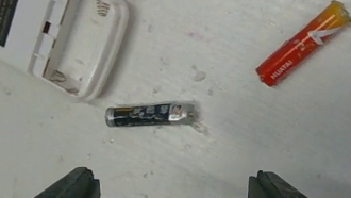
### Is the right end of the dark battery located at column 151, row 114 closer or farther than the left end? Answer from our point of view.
closer

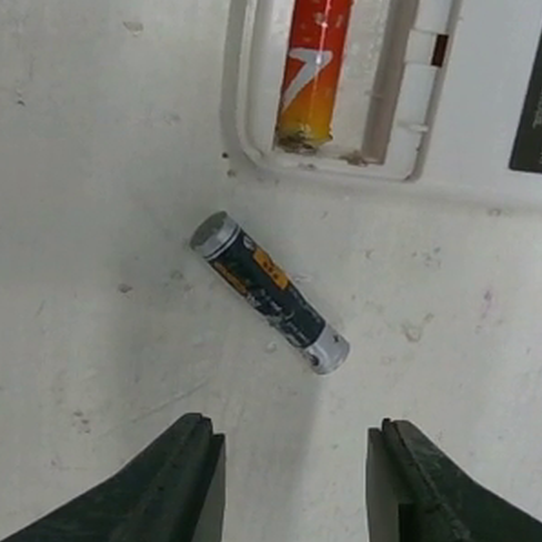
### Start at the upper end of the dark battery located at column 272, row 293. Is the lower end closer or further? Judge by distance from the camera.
further

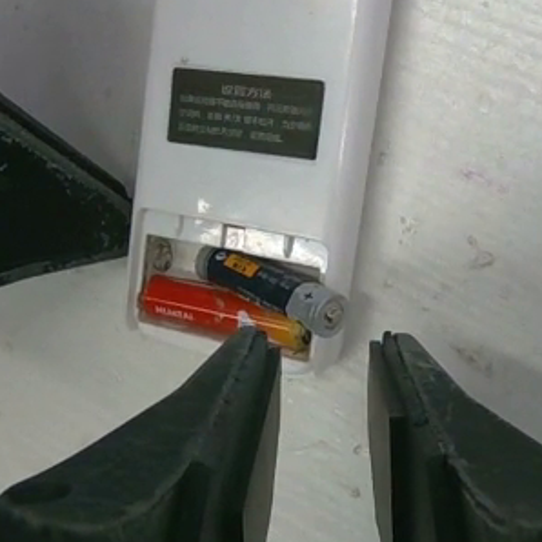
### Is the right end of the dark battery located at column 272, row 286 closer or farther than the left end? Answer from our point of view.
closer

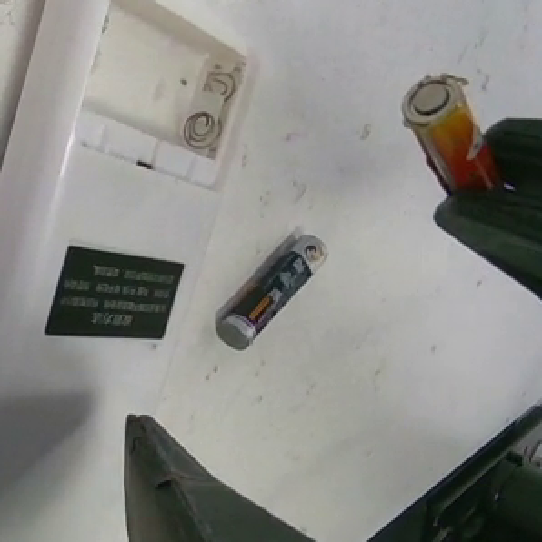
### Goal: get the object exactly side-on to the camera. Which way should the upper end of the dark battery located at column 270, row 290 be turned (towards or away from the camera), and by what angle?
turn it towards the camera by 37°

